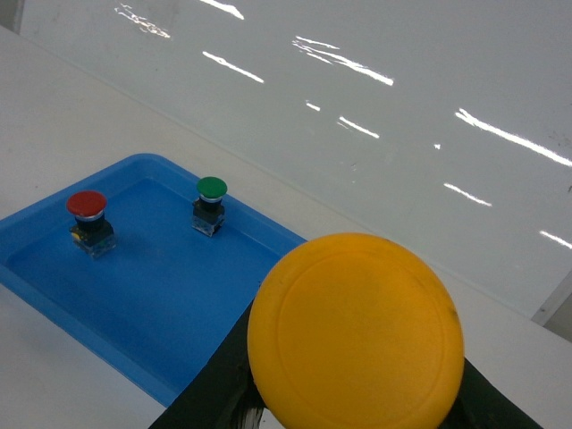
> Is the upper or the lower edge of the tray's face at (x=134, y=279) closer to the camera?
the lower edge
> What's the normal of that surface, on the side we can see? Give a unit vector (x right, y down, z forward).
x=0.24, y=-0.72, z=-0.65
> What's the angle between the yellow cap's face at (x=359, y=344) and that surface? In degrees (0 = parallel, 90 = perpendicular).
29 deg
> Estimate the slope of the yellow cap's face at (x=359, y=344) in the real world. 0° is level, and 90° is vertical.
30 deg
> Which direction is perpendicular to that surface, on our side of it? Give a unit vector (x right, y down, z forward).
x=-0.02, y=-0.39, z=-0.92
